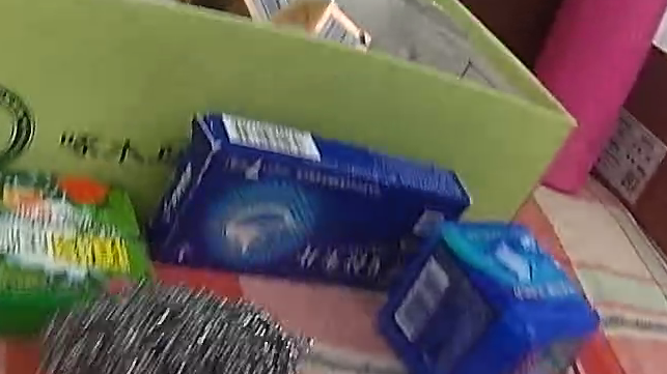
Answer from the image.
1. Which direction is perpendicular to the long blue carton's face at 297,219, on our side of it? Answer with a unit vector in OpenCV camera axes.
(0.32, 0.65, -0.69)
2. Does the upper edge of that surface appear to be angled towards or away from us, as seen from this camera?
towards
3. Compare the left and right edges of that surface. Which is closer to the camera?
left
